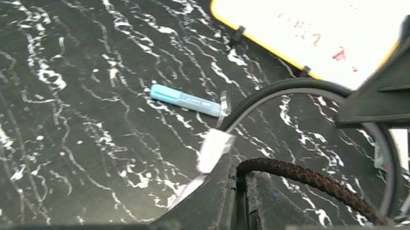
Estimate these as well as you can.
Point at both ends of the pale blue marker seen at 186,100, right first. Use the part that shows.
221,111 and 150,89
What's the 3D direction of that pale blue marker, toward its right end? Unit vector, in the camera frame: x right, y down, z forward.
(0.94, 0.29, 0.21)
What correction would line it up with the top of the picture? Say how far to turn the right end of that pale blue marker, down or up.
turn it 17° up
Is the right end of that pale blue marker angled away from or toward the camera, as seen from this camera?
away
